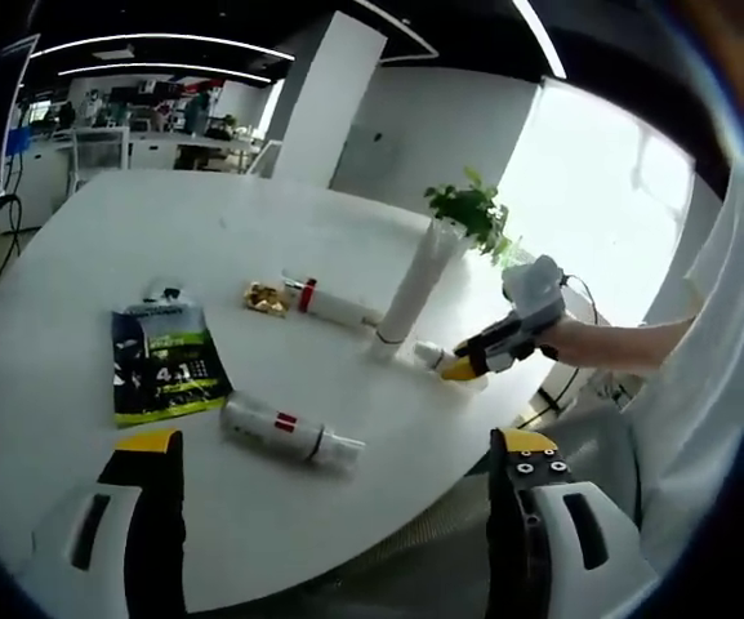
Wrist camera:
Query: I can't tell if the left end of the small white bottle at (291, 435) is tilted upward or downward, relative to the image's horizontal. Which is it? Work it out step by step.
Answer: Ends: left (224, 406); right (360, 459)
Result: Up
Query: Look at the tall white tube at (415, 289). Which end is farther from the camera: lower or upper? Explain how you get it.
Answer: Ends: upper (450, 219); lower (377, 358)
Axis, lower to upper (right, down, forward): x=0.39, y=-0.80, z=-0.46
Result: Lower
